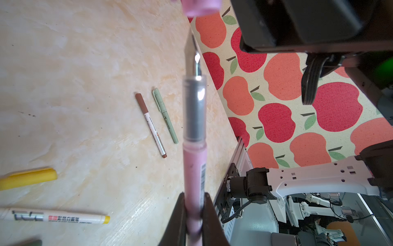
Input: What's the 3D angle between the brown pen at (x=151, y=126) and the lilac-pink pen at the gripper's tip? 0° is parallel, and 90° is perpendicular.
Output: 25 degrees
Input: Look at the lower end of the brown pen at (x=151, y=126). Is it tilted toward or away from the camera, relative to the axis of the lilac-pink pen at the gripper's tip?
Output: toward
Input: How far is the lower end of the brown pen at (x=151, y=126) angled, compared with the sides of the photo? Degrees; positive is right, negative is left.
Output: 24
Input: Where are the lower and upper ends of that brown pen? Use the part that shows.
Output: (x=165, y=157) and (x=137, y=93)
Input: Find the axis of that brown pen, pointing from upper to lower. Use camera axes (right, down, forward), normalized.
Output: x=0.39, y=0.91, z=0.14
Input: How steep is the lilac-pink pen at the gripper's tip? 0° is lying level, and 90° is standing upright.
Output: 26 degrees
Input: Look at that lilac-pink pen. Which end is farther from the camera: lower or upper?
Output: lower
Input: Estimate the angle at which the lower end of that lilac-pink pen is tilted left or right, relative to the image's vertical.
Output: right by 1 degree
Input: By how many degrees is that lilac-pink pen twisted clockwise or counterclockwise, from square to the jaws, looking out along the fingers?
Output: counterclockwise by 1 degree
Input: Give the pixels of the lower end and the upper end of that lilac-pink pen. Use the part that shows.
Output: (x=196, y=245) and (x=191, y=30)
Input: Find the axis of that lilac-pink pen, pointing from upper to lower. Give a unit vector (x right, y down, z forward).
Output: x=0.01, y=0.93, z=0.36
